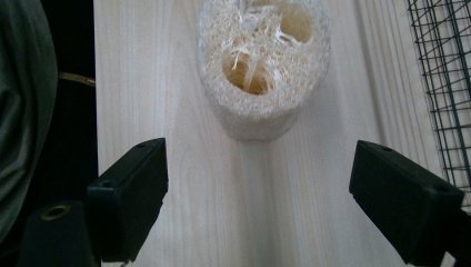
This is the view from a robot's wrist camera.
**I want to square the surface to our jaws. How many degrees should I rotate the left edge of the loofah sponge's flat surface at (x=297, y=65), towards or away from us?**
turn it away from us by 4 deg

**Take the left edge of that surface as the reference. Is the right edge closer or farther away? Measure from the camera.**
farther away

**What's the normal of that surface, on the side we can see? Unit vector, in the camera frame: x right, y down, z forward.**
x=0.08, y=-0.02, z=-1.00

